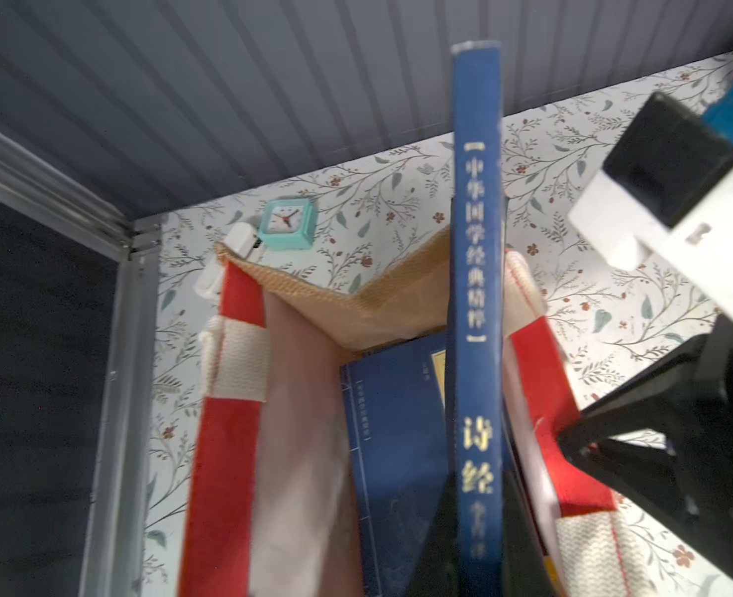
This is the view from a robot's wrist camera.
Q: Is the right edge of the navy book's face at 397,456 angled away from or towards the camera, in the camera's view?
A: towards
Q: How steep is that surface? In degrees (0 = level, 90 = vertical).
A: 4 degrees
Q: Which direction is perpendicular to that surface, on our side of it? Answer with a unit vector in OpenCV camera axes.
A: x=-0.38, y=-0.35, z=-0.85
